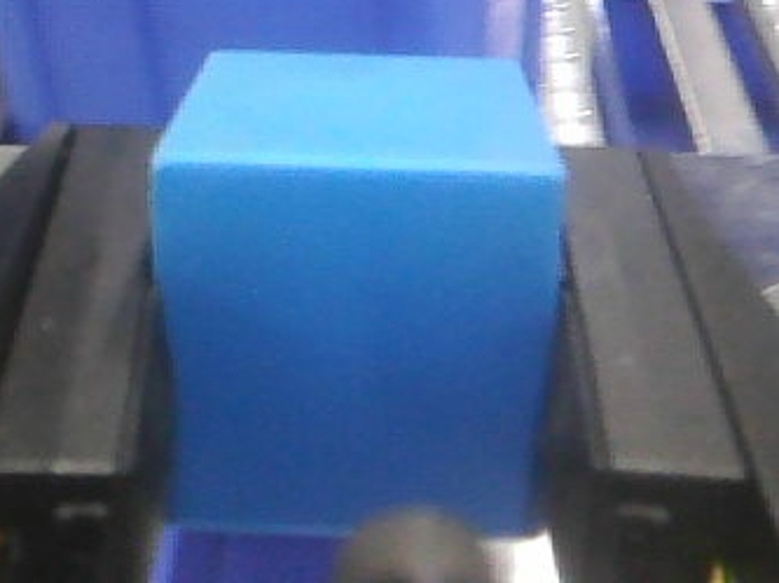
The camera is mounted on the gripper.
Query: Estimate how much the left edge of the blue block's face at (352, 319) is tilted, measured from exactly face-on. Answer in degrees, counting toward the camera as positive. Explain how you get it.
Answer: Normal (right, down, forward): [0.03, 0.68, -0.73]
Result: 0
